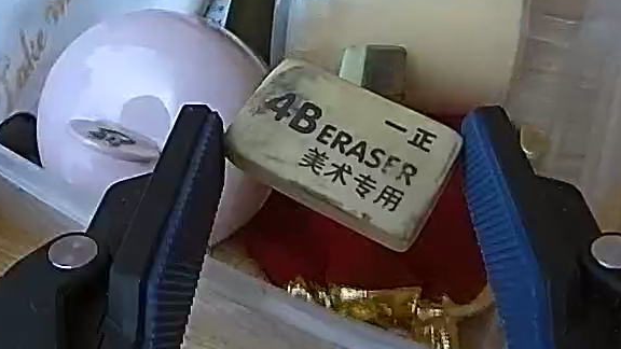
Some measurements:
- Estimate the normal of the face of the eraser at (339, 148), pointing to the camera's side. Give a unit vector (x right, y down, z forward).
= [-0.07, -0.36, -0.93]
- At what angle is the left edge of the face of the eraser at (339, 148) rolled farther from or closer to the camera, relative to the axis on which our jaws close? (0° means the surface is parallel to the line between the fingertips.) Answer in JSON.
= {"direction": "farther", "degrees": 3}
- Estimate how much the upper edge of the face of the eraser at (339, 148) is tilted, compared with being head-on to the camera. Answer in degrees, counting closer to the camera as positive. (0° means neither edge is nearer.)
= -24
